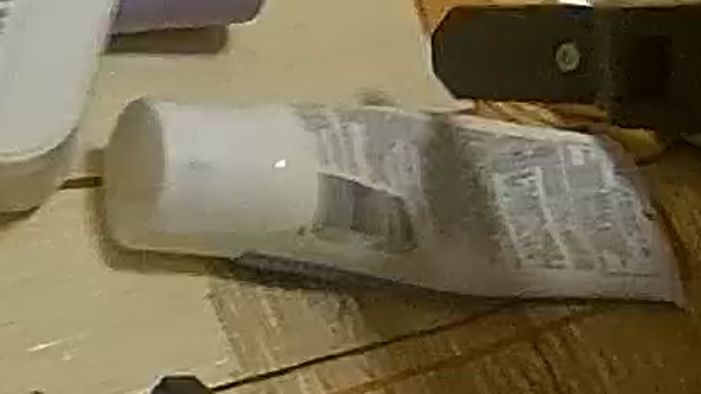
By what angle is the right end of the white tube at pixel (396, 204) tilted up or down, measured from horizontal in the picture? 6° down
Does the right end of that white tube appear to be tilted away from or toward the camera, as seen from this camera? Away
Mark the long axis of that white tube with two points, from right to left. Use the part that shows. (690, 234) and (98, 172)
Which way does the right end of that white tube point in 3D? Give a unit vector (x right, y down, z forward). x=0.78, y=0.09, z=0.61
